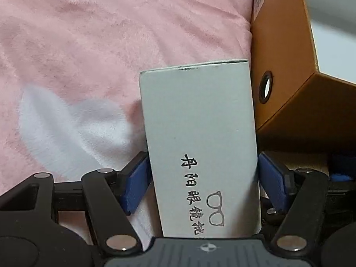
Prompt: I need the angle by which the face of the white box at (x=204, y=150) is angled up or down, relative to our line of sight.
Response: down by 13 deg

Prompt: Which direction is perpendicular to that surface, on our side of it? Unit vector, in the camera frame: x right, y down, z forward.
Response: (-0.12, 0.16, -0.98)

